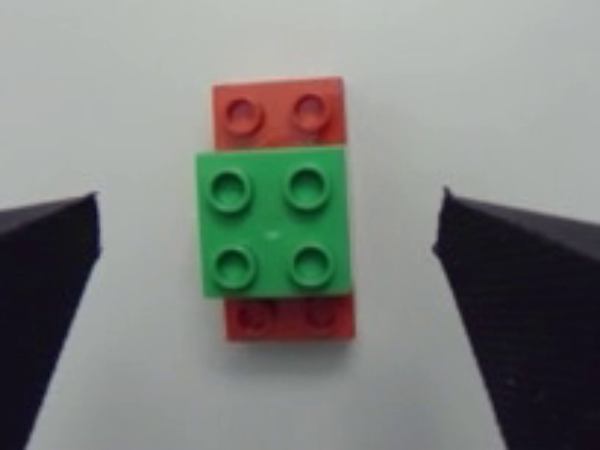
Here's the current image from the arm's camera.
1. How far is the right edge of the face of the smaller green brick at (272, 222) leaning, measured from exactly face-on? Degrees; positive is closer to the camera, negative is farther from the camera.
13
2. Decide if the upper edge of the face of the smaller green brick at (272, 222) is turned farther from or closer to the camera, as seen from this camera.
closer
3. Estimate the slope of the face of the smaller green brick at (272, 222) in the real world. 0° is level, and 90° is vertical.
5°
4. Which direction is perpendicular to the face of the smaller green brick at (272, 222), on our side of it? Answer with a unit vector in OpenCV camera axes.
[-0.18, 0.16, -0.97]
